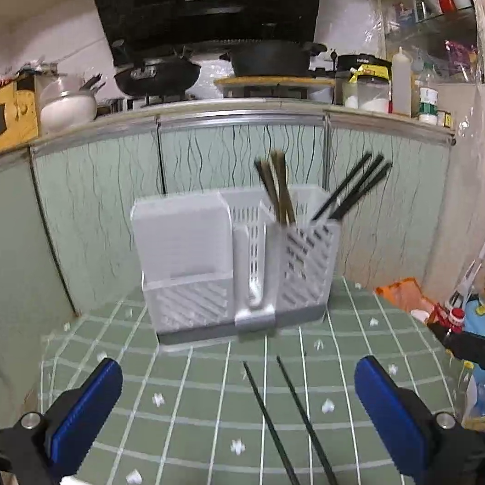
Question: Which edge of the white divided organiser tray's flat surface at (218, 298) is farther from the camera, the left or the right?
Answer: right

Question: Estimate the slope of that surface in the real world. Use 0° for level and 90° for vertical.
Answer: 90°

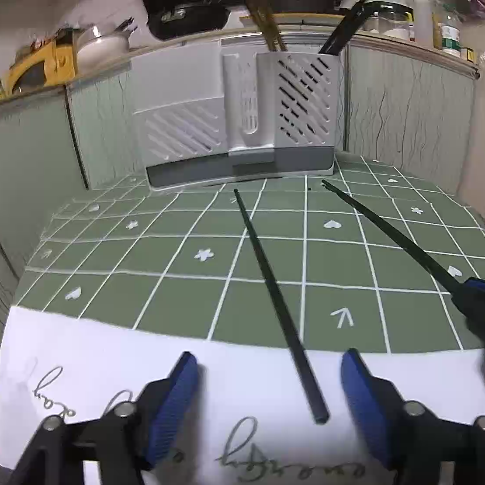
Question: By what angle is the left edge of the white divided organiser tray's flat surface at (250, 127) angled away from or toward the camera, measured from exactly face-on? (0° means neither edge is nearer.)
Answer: 8° toward

